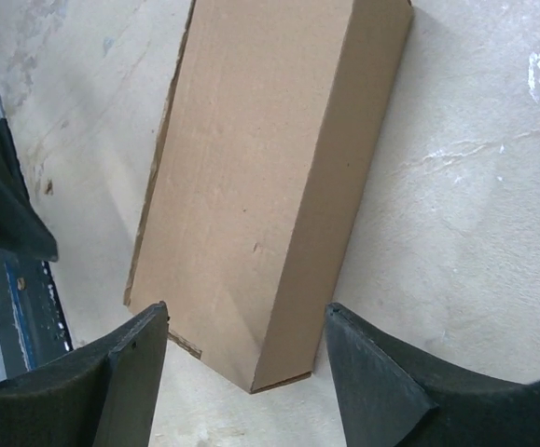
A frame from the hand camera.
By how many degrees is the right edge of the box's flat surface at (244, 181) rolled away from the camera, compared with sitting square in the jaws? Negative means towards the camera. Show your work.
Normal (right, down, forward): x=-0.57, y=-0.09, z=-0.82
Line between the fingertips: x=1.00, y=0.00, z=0.05
Result: -37
